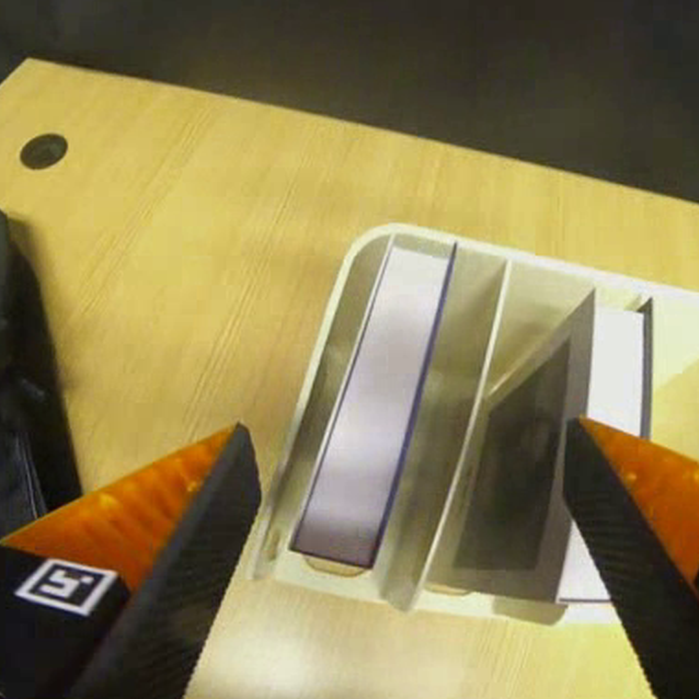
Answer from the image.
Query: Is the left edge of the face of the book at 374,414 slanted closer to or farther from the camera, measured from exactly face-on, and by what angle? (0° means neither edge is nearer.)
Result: 9 degrees closer
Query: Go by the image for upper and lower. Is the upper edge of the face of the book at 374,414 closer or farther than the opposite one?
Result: Farther
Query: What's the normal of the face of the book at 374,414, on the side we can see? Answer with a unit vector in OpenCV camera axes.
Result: x=0.11, y=-0.34, z=-0.93
